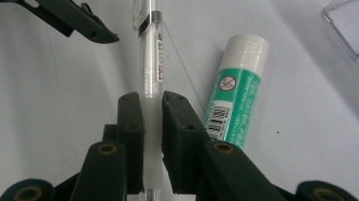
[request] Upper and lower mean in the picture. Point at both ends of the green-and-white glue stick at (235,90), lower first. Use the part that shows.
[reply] (219,142) and (252,34)
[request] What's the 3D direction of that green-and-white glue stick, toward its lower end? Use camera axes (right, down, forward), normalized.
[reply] x=-0.32, y=0.89, z=-0.31
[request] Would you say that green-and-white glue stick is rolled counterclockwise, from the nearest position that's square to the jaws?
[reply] no
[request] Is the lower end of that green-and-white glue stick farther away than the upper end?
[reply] no
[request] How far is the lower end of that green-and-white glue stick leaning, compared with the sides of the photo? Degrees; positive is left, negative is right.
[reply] 17
